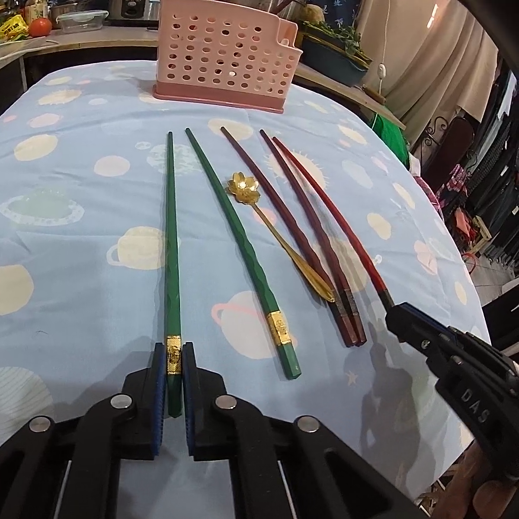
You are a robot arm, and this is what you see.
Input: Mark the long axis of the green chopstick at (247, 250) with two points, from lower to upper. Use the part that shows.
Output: (294, 378) and (185, 128)
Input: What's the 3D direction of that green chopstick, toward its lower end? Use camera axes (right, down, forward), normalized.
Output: (0.37, 0.82, -0.43)
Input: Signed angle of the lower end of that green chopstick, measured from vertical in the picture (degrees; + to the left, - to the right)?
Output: -24
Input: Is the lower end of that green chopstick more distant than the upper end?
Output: Nope.
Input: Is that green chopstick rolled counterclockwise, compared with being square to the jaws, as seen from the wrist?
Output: Yep.
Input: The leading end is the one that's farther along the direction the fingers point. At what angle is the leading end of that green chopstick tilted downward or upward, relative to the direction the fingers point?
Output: Up by 46°.
